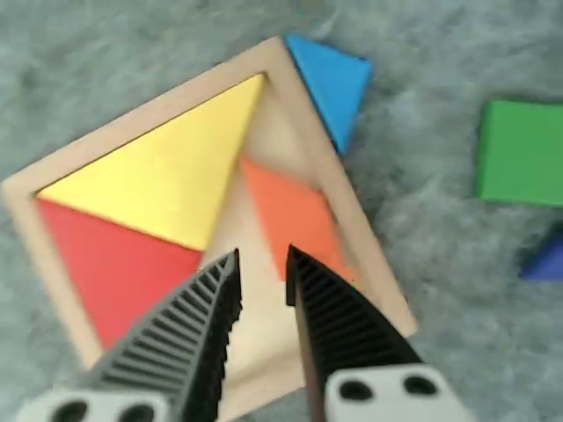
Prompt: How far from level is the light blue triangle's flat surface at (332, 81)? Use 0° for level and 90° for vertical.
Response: 8°

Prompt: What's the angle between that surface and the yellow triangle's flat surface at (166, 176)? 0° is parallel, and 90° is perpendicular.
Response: 8°

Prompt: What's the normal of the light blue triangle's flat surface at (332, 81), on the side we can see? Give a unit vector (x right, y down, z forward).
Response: (-0.18, 0.14, -0.97)

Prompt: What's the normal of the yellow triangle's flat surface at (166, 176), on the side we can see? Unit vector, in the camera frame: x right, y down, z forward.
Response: (-0.07, 0.08, -0.99)

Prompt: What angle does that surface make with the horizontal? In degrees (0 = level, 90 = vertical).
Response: 3°

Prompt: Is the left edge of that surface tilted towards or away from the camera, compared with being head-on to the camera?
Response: away

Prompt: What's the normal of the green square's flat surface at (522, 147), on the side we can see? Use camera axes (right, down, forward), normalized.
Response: (-0.22, 0.03, -0.97)

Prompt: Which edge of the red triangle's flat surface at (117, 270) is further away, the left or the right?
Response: left

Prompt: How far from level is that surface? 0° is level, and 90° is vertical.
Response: 1°

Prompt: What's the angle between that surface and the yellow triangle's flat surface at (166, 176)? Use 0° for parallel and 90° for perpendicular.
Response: 3°

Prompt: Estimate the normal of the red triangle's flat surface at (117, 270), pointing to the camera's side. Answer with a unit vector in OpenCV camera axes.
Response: (-0.08, 0.03, -1.00)

